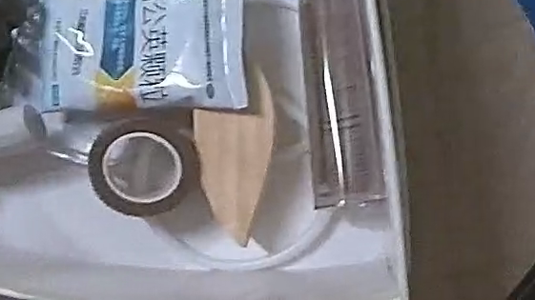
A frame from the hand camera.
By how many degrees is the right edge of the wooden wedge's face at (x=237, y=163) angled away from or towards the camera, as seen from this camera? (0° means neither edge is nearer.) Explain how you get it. Normal (right, down, forward): (-0.12, 0.01, -0.99)
Result: towards by 9 deg
